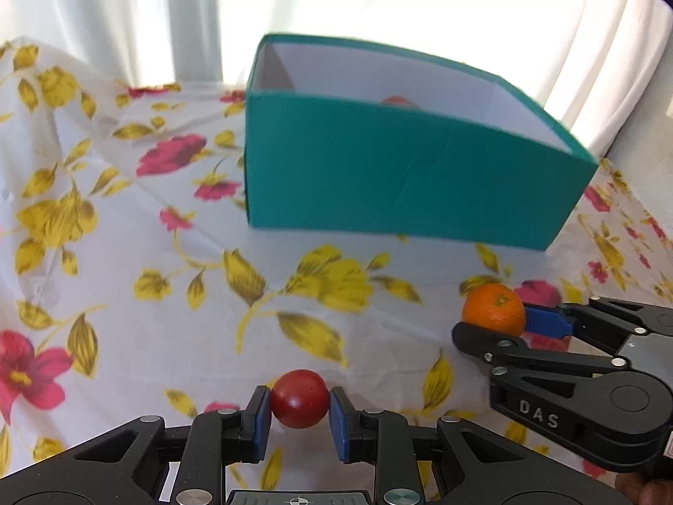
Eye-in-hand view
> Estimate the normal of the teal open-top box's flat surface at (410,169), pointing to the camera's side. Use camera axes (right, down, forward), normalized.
x=0.09, y=0.74, z=-0.67
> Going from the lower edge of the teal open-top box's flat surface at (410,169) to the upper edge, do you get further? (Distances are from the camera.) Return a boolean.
false
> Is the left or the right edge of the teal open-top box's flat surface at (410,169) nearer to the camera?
left
